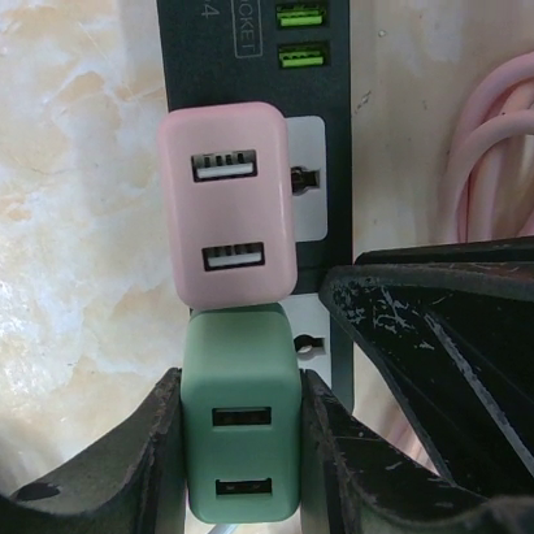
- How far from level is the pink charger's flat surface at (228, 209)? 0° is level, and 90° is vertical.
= 1°
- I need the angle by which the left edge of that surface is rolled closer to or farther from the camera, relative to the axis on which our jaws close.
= 4° closer
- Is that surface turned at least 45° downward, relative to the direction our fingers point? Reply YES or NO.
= NO
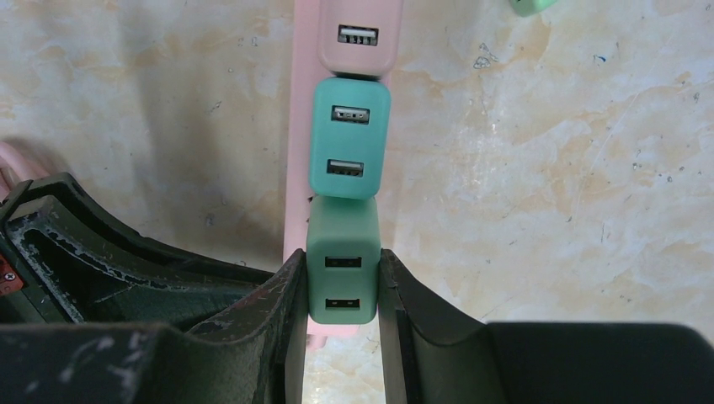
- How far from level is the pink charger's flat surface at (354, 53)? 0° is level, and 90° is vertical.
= 1°
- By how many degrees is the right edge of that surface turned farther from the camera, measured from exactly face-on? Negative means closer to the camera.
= -3
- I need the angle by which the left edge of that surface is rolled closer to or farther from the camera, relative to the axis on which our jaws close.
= 3° farther
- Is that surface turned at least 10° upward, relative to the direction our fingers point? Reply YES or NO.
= YES
